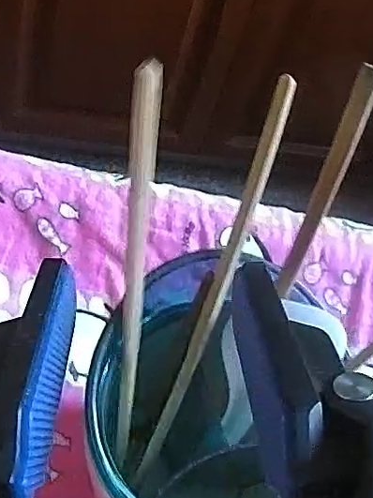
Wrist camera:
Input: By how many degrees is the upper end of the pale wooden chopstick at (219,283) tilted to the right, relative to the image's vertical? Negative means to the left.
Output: 21
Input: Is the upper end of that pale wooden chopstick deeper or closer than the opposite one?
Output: closer
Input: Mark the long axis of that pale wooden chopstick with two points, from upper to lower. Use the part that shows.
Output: (291,76) and (138,485)
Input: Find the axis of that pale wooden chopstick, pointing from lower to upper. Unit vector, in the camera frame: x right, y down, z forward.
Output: (0.31, -0.90, -0.30)
